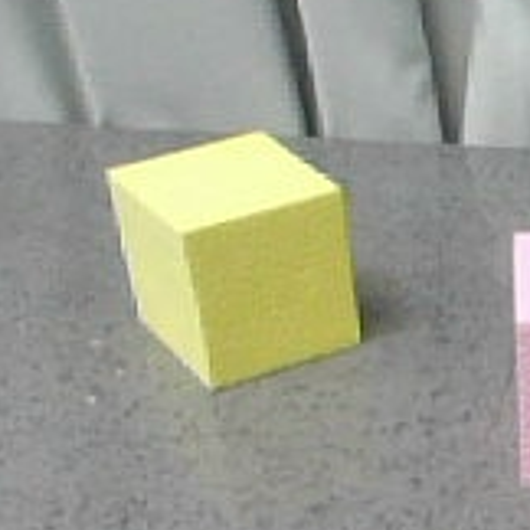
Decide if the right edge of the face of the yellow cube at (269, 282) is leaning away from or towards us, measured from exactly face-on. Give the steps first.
Normal (right, down, forward): [0.41, 0.36, -0.84]
Result: Away.

